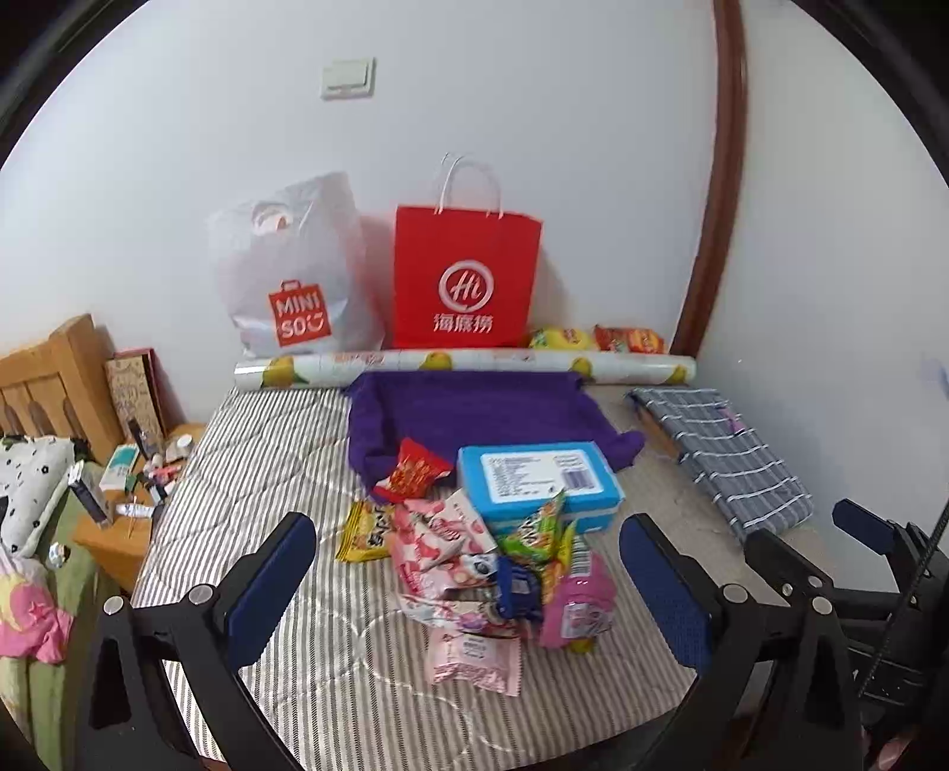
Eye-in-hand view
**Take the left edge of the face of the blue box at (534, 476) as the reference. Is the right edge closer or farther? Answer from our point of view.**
farther

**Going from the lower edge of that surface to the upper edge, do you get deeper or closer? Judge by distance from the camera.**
deeper

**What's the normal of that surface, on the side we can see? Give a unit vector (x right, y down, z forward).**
[0.10, -0.84, -0.53]

